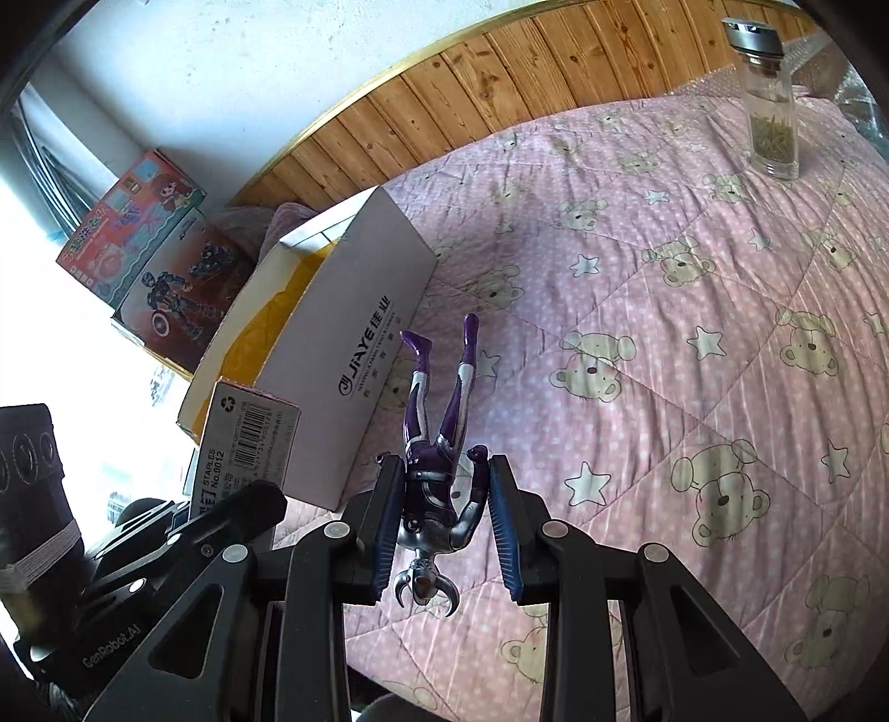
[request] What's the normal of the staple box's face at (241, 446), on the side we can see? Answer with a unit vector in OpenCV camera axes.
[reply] [0.62, -0.03, -0.78]
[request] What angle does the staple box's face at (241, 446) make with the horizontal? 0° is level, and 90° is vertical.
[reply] 76°
